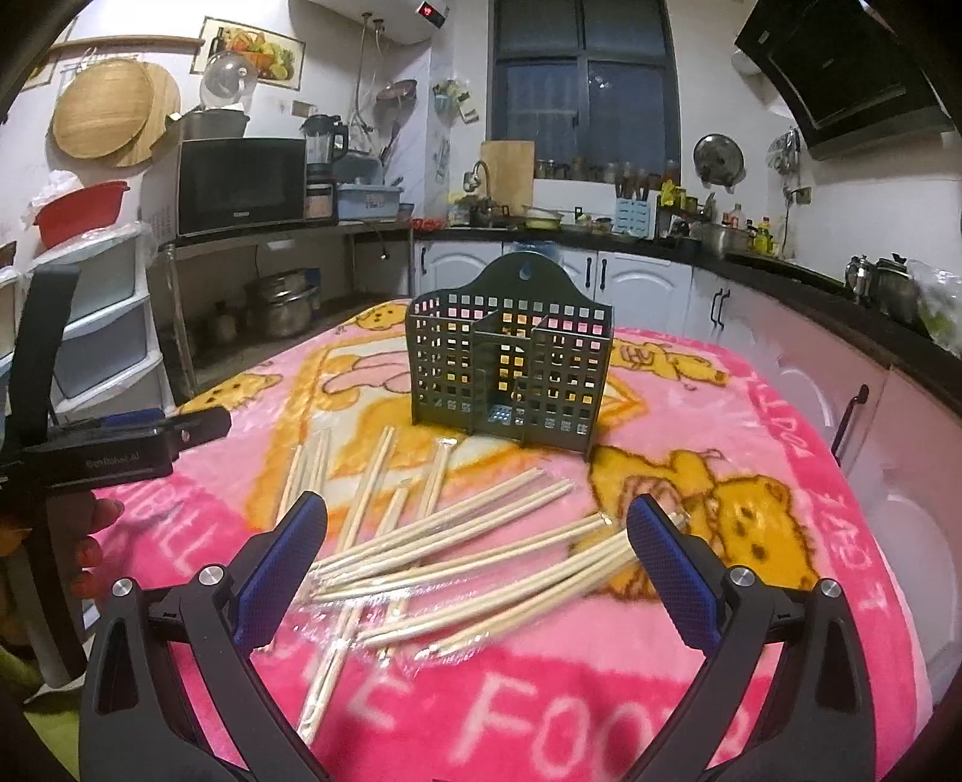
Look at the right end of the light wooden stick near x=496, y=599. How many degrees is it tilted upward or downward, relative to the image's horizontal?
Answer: Up by 21 degrees
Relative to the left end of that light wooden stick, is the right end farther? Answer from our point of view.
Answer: Yes
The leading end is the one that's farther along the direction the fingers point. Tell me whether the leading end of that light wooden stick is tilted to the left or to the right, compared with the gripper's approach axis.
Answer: Right
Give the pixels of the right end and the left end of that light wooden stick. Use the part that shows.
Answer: x=627, y=537 and x=358, y=642
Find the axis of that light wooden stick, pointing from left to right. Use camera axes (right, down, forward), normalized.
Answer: x=0.89, y=-0.15, z=0.43
